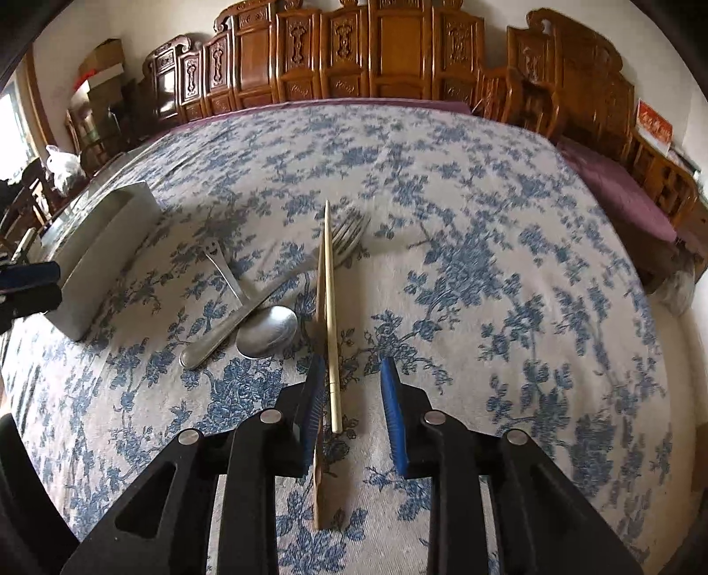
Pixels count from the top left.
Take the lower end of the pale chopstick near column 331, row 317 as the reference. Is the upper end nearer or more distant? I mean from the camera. more distant
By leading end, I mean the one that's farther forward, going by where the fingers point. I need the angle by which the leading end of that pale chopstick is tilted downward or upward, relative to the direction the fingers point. up by 41 deg
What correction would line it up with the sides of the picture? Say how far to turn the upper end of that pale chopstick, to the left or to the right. turn it right by 3 deg
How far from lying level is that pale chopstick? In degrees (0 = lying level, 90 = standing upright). 1 deg
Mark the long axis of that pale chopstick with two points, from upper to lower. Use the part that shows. column 327, row 201 and column 337, row 434
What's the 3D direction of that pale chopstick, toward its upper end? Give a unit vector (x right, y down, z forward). x=-0.08, y=-0.80, z=0.60
